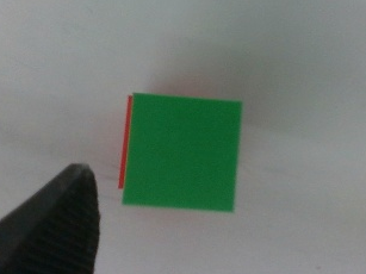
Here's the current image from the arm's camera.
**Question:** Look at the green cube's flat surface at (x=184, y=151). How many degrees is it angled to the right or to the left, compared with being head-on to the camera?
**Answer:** Right by 2°

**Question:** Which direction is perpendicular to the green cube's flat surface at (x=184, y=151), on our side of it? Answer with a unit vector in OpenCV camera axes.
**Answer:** (0.02, -0.01, -1.00)

